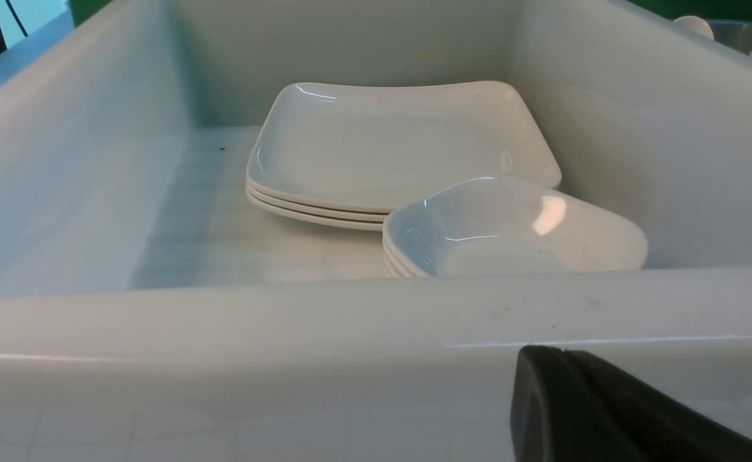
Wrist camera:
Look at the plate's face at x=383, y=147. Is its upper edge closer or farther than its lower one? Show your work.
Normal (right, down, forward): [0.06, -0.80, -0.60]
Result: farther
